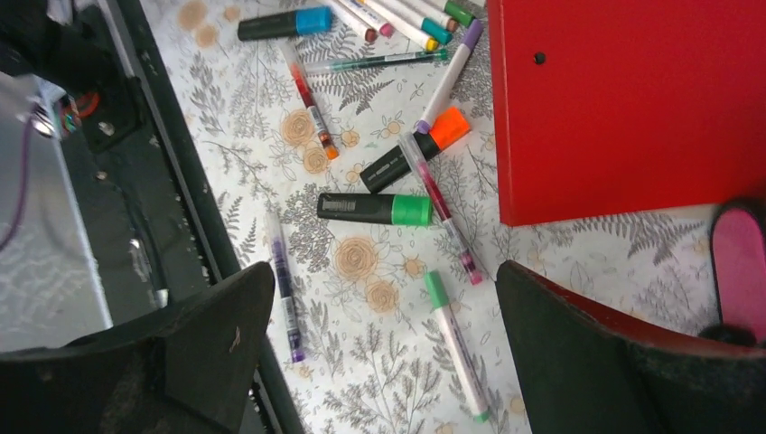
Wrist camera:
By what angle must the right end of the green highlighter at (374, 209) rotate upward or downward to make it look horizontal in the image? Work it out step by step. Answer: Ends: right (432, 212); left (317, 205)
Result: Turn it upward by 3 degrees
